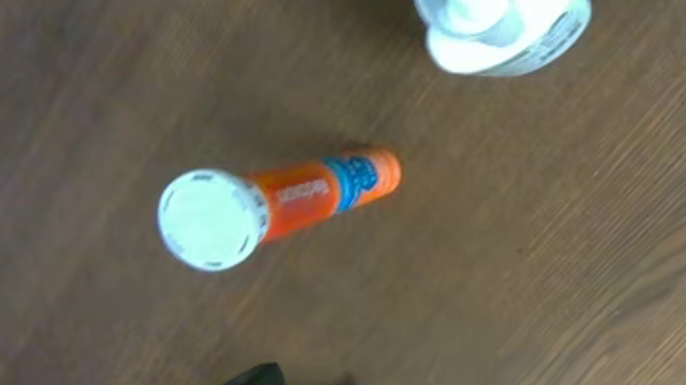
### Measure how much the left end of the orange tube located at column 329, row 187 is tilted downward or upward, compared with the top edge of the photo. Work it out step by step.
Ends: left column 253, row 213; right column 399, row 164
Result: downward by 19 degrees

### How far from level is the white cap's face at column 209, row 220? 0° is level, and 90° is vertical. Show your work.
Normal (right, down, forward): x=-0.39, y=0.18, z=-0.90
Up: x=-0.46, y=0.16, z=-0.88
Result: 4 degrees

